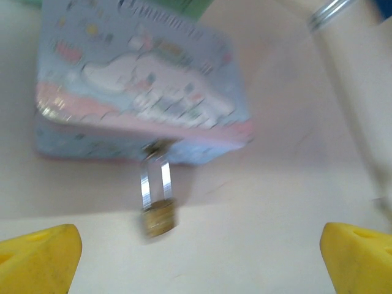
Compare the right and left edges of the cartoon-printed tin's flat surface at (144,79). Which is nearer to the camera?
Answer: the left edge
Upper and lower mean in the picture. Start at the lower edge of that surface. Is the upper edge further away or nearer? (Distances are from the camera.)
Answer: further away
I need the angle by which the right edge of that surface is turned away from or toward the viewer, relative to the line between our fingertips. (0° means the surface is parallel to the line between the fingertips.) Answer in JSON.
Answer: {"direction": "away", "degrees": 36}
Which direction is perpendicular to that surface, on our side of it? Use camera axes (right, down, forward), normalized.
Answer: x=0.56, y=-0.34, z=-0.75
